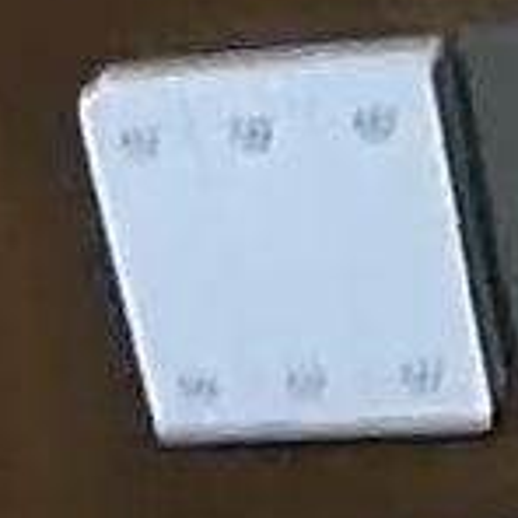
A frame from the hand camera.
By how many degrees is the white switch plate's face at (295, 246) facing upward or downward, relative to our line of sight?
26 degrees downward
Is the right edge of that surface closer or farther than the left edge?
Closer
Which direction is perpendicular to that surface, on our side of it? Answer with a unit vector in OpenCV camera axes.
[-0.36, 0.42, -0.83]
